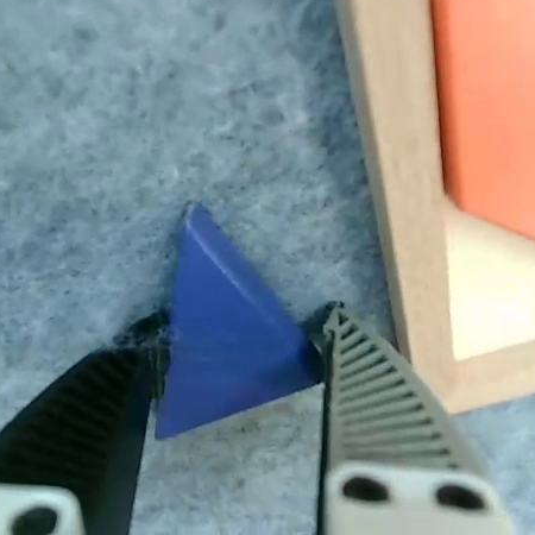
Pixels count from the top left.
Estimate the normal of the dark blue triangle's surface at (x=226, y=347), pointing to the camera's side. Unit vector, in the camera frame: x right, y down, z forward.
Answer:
[0.04, 0.60, -0.80]
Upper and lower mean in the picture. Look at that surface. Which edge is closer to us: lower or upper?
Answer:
upper
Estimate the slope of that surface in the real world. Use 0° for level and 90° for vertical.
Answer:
8°
